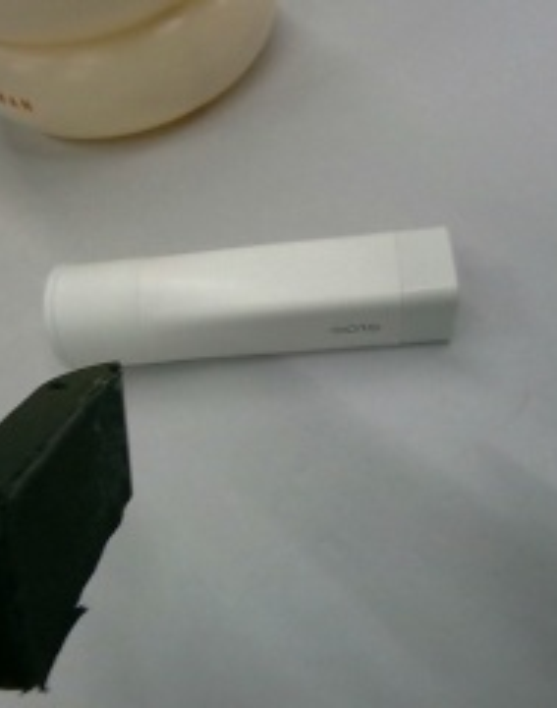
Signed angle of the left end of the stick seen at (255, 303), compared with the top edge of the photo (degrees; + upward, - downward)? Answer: -6
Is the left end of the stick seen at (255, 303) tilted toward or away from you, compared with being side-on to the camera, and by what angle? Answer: 8 deg away from me
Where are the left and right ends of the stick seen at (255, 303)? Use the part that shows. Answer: (44, 325) and (458, 282)
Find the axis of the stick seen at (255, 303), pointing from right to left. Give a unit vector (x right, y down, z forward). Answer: (-0.99, 0.10, 0.09)
